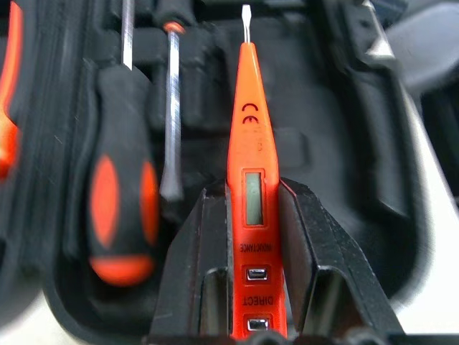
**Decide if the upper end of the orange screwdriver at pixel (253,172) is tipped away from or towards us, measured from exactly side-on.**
away

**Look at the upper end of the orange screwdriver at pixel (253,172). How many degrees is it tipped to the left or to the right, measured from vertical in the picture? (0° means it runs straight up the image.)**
2 degrees left

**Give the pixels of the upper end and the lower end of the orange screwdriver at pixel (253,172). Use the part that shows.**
(245,5) and (259,338)

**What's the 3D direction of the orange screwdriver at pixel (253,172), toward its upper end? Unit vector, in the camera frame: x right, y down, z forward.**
(-0.01, -0.95, 0.30)

